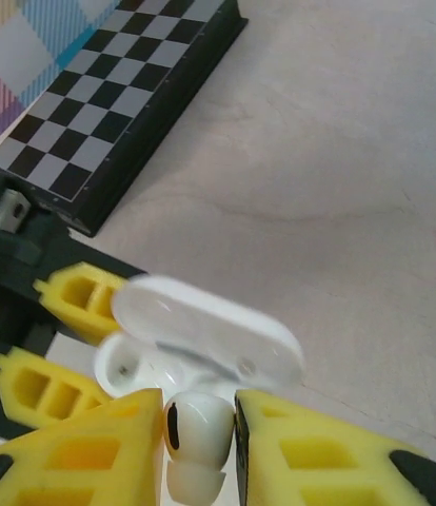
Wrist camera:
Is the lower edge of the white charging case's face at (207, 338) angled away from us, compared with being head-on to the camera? Yes.
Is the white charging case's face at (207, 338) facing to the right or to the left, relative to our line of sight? Left.
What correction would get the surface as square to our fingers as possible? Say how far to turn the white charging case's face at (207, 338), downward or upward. Turn it up by 2°.
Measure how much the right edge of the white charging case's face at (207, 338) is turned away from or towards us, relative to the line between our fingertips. Towards by 17°.
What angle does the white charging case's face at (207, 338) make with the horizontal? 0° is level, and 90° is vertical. 53°.
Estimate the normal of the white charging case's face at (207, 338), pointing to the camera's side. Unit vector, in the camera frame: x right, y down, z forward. (-0.25, 0.45, -0.86)
